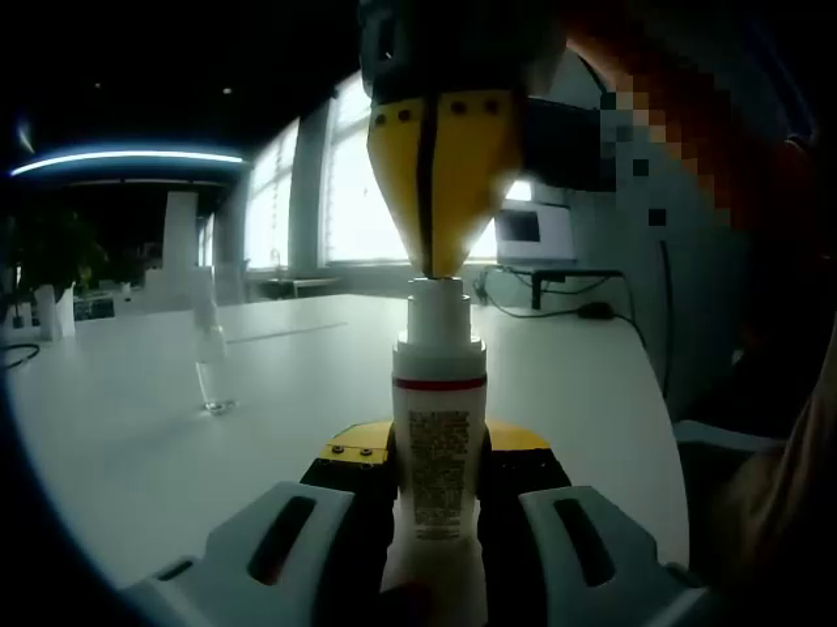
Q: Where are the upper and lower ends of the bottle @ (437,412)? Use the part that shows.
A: (438,278) and (435,544)
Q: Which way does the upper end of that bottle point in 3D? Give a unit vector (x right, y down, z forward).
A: [0.00, -1.00, -0.04]
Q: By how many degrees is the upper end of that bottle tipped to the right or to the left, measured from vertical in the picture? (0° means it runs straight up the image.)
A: Right by 1°.
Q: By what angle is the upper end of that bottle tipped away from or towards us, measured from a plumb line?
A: Away by 7°.
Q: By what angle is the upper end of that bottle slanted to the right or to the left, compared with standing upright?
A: Right by 1°.
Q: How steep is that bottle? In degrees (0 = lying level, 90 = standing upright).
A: 83°.
